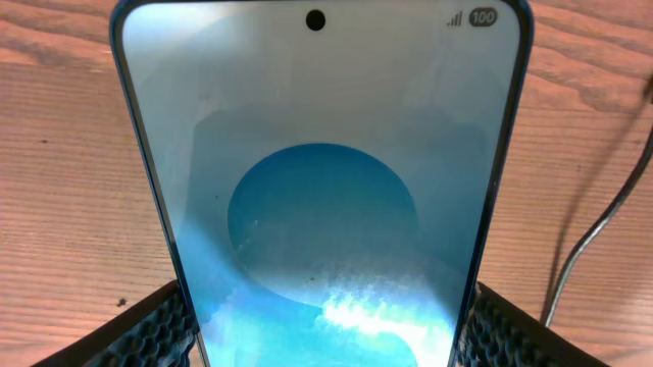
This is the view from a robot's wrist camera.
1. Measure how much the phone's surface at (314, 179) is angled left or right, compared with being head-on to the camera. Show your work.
Normal (right, down, forward): x=-0.01, y=0.40, z=-0.91
Result: 3° left
